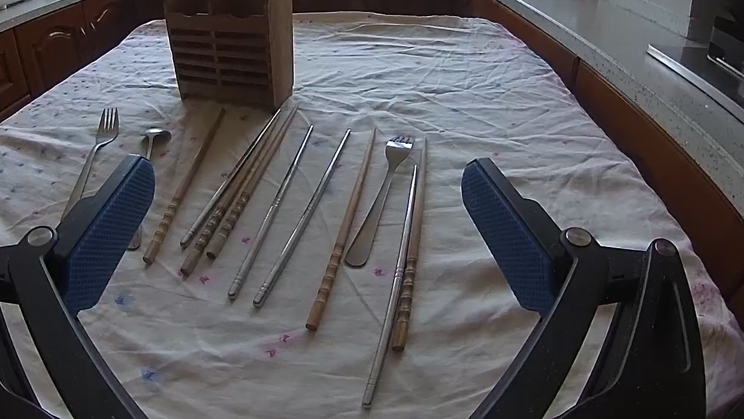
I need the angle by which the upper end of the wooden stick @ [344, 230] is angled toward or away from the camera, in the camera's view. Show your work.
Ends: upper [374, 128]; lower [309, 329]
Axis, lower to upper (right, down, forward): x=0.15, y=-0.68, z=0.72
Result: Away from the camera by 46°
